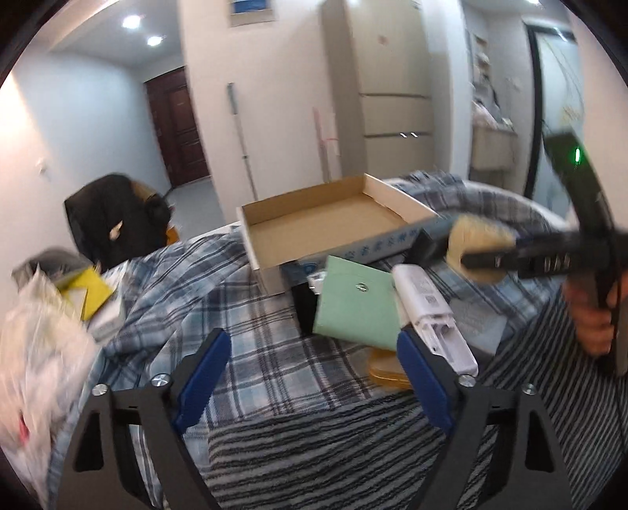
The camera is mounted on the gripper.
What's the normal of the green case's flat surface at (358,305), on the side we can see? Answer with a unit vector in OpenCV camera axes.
x=0.24, y=-0.78, z=-0.57
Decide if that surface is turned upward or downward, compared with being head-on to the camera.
Upward
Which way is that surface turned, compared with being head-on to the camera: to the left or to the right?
To the right
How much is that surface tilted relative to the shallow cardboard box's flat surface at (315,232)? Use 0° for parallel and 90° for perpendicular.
20°
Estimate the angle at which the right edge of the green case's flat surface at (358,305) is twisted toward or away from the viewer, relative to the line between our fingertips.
Away from the viewer by 13°
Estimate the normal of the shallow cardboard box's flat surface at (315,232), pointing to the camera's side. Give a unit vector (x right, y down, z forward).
x=-0.11, y=-0.77, z=-0.62
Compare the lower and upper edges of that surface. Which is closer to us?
The lower edge
